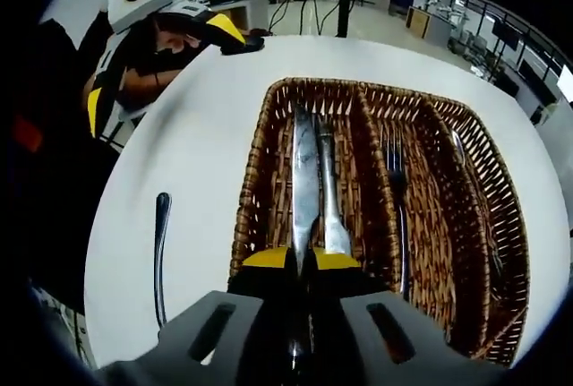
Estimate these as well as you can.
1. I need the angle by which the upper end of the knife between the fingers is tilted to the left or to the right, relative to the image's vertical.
right by 1°
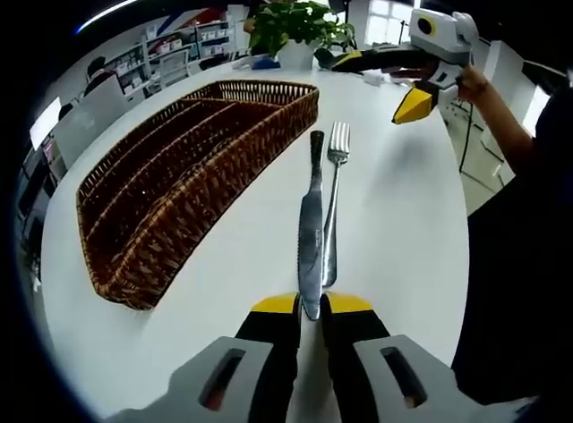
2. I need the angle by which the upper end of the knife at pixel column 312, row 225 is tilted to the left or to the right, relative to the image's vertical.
right by 3°
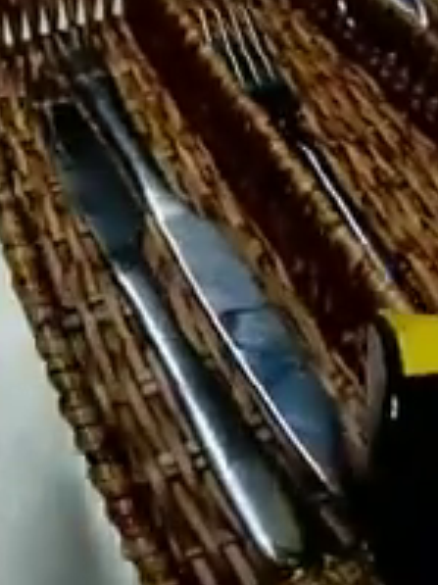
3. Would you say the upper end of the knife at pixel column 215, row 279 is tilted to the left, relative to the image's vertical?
yep
